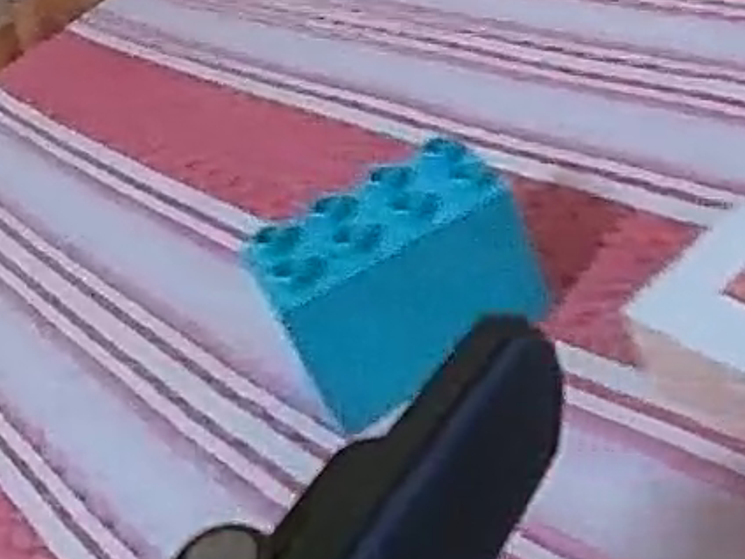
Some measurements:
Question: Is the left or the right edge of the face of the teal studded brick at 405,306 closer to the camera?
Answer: left

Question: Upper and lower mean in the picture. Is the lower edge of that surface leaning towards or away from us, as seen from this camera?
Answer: away

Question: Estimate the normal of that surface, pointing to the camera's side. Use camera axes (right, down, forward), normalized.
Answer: x=0.33, y=0.45, z=-0.83

